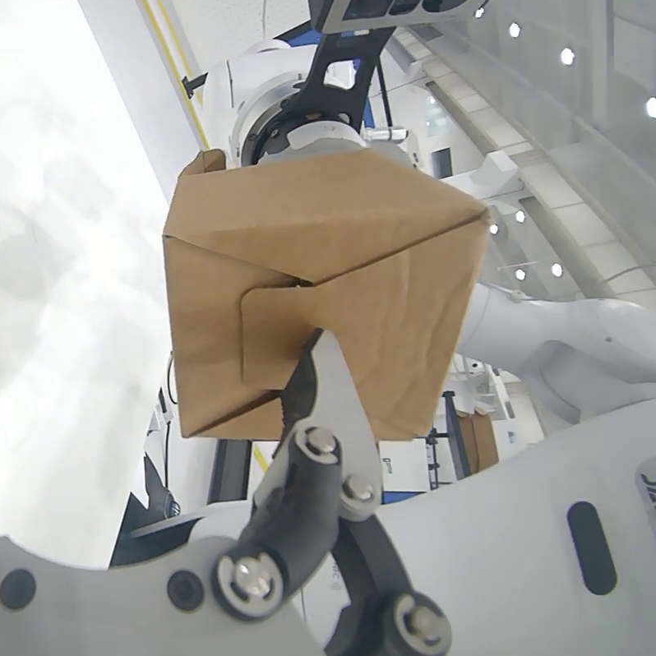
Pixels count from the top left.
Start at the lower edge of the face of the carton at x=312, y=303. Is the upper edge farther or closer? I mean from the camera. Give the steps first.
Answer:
Normal (right, down, forward): x=0.21, y=0.55, z=-0.81
Result: closer
